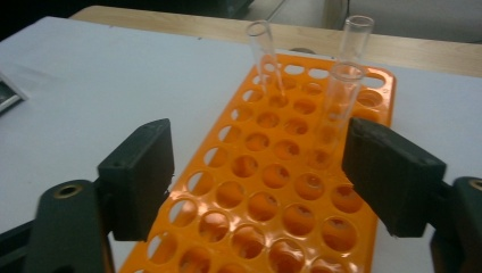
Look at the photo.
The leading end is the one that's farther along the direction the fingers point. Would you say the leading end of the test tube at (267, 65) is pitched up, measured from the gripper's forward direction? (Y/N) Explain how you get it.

Ends: lower (278, 107); upper (256, 21)
Axis, upper to lower (right, down, forward): [0.27, 0.40, 0.88]
Fingers: [-0.01, -0.31, 0.95]
Result: N

